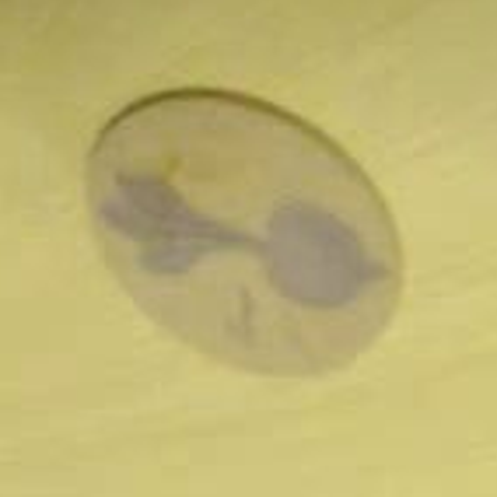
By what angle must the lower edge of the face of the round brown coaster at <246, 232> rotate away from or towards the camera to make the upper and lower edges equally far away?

Turn it towards the camera by 34°.

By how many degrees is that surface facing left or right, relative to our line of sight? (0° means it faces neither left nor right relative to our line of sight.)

Left by 25°.

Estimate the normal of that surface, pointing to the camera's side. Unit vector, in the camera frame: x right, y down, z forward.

(-0.36, 0.54, -0.76)

